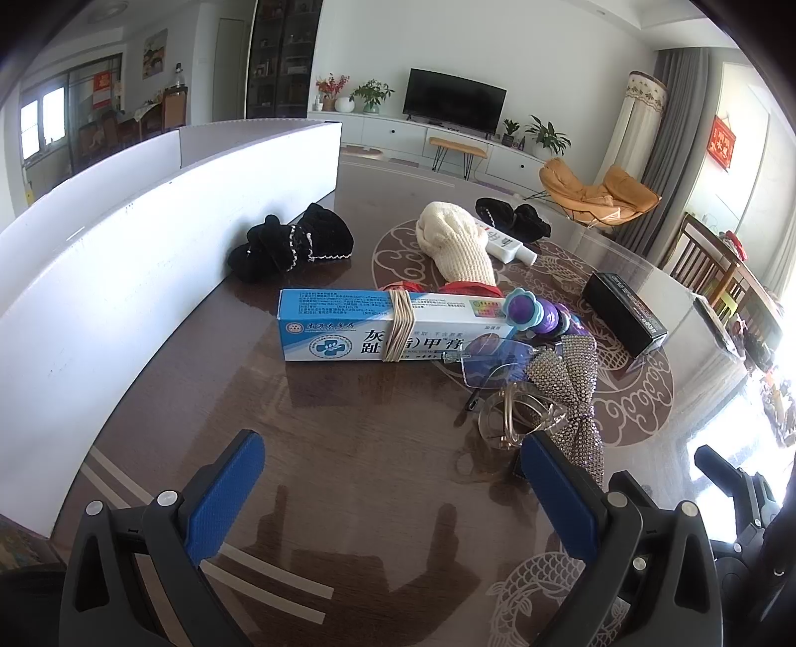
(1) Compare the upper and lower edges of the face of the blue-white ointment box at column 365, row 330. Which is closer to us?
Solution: upper
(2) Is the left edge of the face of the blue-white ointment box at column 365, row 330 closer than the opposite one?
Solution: yes
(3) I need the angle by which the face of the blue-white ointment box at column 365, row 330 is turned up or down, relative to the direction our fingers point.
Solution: down by 39°
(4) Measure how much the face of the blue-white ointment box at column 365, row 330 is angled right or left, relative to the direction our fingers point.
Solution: right by 10°
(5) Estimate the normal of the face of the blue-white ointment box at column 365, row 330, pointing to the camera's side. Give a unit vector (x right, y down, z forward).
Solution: [0.15, 0.76, -0.63]
